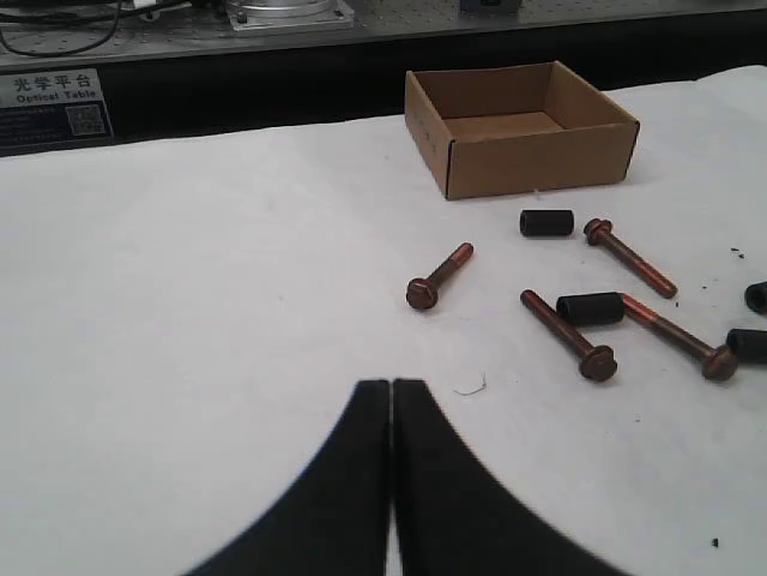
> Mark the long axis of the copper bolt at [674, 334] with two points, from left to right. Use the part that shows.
[619, 299] and [734, 373]
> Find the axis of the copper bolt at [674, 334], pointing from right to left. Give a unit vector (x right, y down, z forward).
(-0.49, -0.50, 0.71)
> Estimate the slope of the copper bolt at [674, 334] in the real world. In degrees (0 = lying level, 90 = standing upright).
3 deg
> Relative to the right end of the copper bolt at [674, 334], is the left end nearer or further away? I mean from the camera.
further away
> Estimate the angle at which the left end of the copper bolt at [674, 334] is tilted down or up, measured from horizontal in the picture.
up by 33 deg
